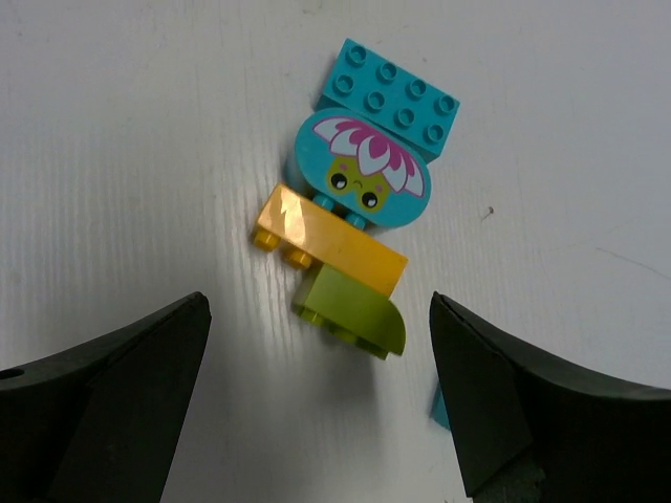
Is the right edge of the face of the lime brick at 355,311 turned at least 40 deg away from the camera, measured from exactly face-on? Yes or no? No.
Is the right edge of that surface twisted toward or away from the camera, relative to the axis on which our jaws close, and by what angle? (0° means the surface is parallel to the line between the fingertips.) 14 deg away.
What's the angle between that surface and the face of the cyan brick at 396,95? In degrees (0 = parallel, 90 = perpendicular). 1 deg.
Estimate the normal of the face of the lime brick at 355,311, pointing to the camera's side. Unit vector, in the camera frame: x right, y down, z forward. [0.24, -0.08, -0.97]
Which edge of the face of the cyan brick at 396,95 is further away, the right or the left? Right.
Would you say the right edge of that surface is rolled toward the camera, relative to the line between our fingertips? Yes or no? No.
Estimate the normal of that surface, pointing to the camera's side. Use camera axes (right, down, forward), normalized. [0.23, -0.07, -0.97]
